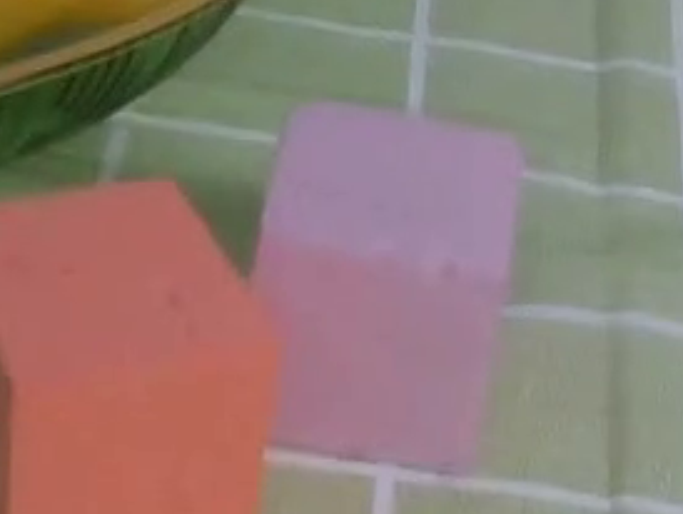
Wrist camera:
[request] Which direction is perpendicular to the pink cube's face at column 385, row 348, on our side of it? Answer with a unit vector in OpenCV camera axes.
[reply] x=-0.06, y=0.55, z=-0.83
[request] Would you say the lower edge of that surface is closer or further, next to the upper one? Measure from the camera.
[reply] Further
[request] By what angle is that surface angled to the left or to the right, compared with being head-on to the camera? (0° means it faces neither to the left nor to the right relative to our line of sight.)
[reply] 3 degrees left
